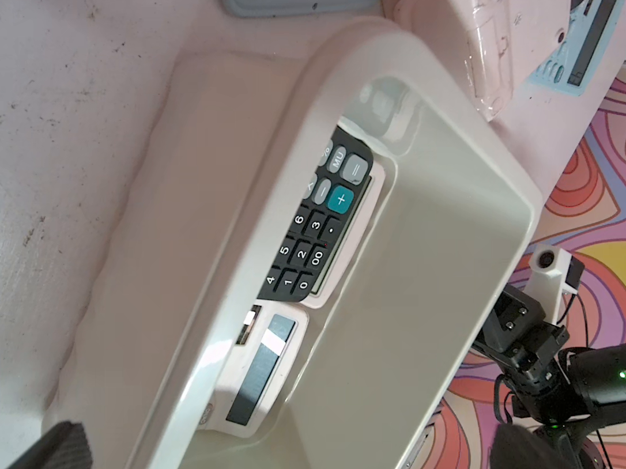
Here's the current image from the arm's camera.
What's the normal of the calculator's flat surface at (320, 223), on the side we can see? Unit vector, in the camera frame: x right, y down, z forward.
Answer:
x=0.61, y=0.44, z=-0.66
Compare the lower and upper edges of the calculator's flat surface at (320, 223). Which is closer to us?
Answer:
Upper
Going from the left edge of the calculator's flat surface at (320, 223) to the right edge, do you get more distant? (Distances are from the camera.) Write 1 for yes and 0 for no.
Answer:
1
